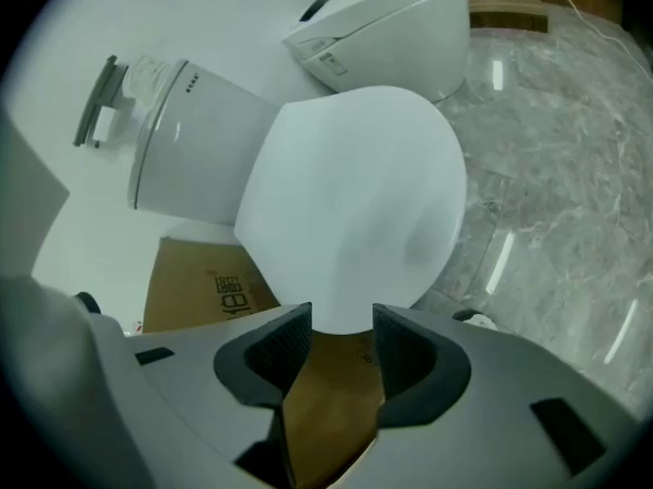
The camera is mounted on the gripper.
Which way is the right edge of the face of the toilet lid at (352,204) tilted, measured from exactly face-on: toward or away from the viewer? toward
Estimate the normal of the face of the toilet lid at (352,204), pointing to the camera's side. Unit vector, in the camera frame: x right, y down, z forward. (-0.65, -0.04, -0.76)
